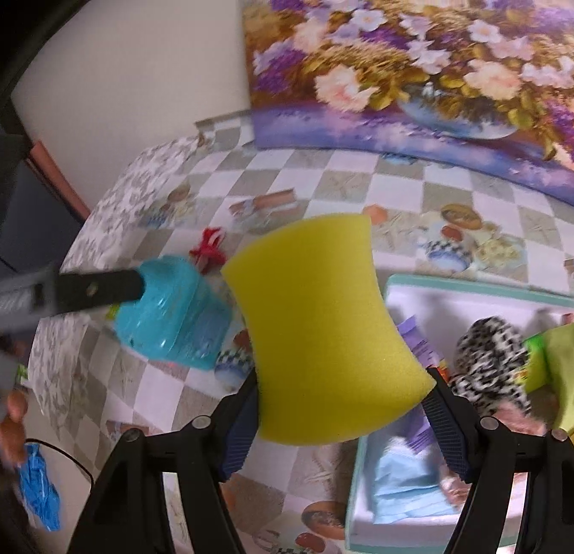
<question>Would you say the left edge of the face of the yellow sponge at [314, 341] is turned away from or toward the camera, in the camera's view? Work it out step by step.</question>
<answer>Normal (right, down, forward): [-0.40, -0.29, -0.87]
Result: away</answer>
